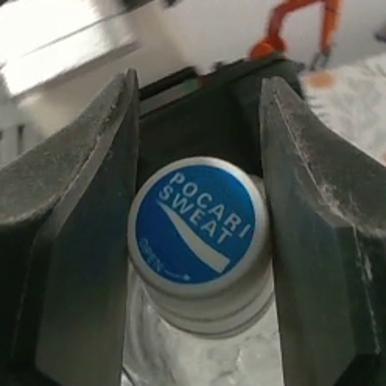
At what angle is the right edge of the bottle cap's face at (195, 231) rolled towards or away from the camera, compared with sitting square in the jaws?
7 deg towards

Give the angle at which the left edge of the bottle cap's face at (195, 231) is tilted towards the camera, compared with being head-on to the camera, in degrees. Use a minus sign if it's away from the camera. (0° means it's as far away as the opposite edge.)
-9

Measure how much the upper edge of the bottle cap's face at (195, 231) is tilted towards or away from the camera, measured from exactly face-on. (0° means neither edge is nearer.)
20 deg away

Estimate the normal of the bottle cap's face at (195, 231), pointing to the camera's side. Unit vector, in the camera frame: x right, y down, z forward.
x=-0.14, y=-0.39, z=-0.91

